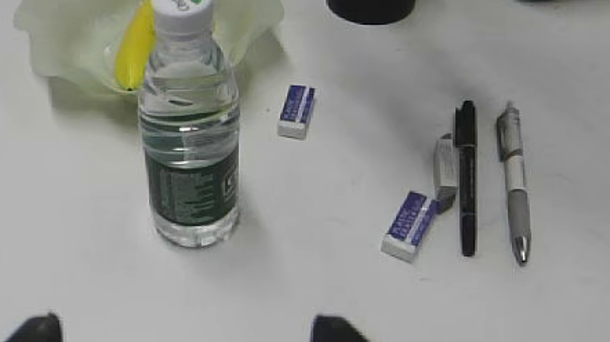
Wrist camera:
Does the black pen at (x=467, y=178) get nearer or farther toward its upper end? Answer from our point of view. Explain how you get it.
Ends: upper (x=465, y=101); lower (x=469, y=255)
Axis, lower to upper (right, down, forward): x=0.12, y=-0.74, z=0.66
Result: farther
